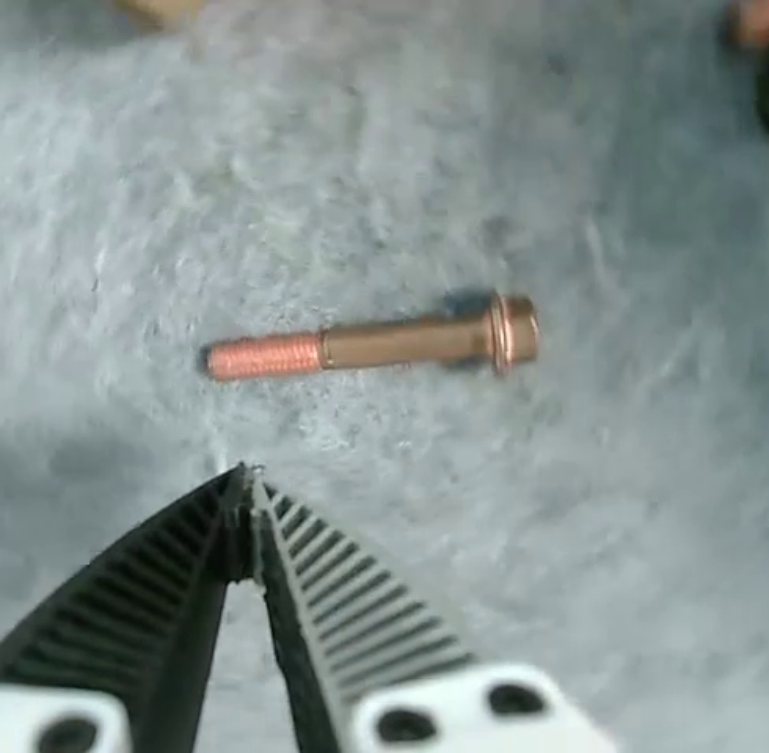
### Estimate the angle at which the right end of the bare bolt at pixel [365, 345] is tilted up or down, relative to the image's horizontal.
Up by 7 degrees.

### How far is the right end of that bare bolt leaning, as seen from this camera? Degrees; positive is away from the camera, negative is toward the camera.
-7

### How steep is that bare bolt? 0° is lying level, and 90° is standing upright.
1 degree.

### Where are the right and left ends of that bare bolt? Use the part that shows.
[538, 325] and [202, 364]

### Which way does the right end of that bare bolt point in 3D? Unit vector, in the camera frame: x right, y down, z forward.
x=0.99, y=-0.11, z=-0.10

